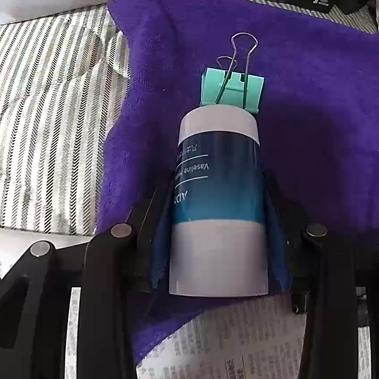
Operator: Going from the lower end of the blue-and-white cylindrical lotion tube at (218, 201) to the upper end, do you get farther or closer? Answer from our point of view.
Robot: farther
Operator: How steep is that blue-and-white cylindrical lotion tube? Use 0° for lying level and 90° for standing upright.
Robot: 1°
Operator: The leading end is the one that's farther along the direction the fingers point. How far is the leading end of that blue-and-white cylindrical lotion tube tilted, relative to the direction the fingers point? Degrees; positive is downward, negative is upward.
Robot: -42
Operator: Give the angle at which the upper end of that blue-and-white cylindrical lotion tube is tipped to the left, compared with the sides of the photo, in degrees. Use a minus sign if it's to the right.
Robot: -2
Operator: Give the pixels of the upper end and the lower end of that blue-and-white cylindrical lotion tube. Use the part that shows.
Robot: (222, 104) and (214, 296)
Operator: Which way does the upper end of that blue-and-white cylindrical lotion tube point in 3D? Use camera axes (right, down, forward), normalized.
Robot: (0.08, -0.96, 0.27)
